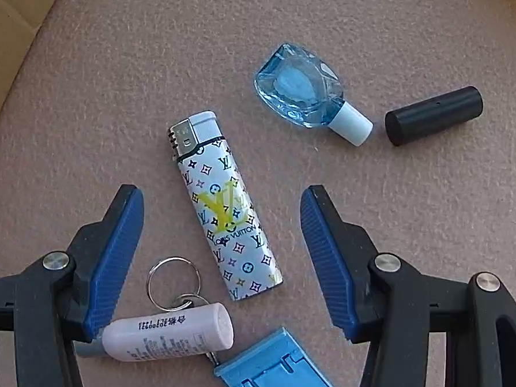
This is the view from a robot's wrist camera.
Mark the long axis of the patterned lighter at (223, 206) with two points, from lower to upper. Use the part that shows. (259, 294) and (189, 116)
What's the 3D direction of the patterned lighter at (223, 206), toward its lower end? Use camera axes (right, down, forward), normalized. (0.38, 0.92, -0.07)
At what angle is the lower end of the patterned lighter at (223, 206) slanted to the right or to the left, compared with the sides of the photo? To the right by 22°
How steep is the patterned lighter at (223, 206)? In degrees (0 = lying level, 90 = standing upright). 0°
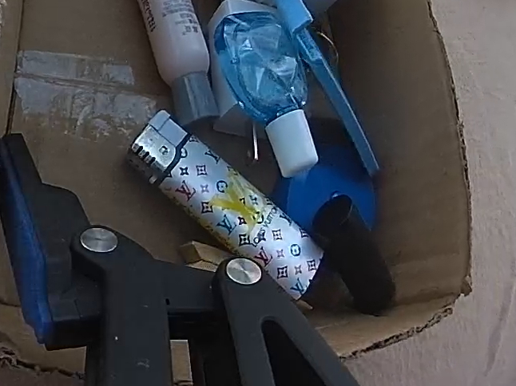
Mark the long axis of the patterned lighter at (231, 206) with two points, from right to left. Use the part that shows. (319, 280) and (139, 132)
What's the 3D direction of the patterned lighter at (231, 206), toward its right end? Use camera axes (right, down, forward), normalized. (0.78, 0.61, 0.15)
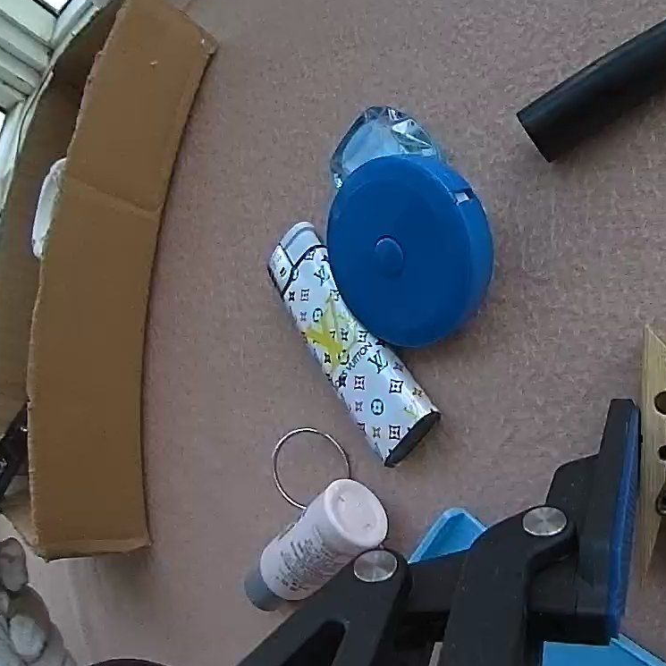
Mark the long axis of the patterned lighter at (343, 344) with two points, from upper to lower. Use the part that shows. (279, 234) and (416, 448)
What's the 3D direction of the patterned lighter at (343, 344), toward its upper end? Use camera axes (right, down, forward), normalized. (-0.46, -0.70, 0.55)
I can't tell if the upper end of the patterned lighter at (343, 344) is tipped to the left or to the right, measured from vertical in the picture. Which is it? To the left
